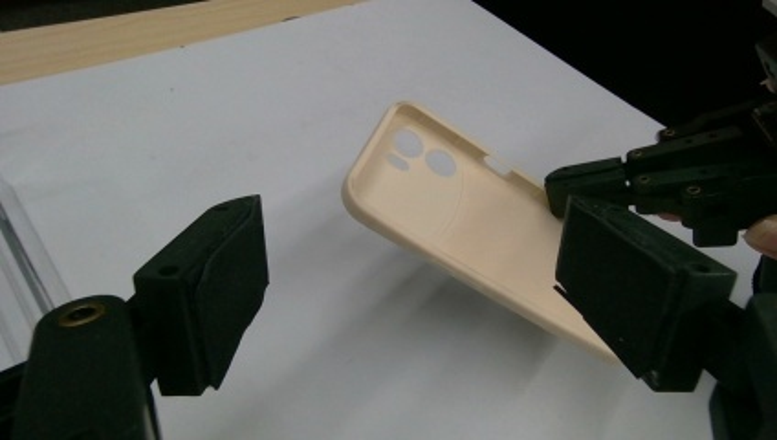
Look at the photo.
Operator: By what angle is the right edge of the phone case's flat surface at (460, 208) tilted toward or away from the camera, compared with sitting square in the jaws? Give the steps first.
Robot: Normal (right, down, forward): [0.38, -0.47, -0.80]
Line between the fingertips: [1.00, 0.00, 0.00]
Result: 22° away
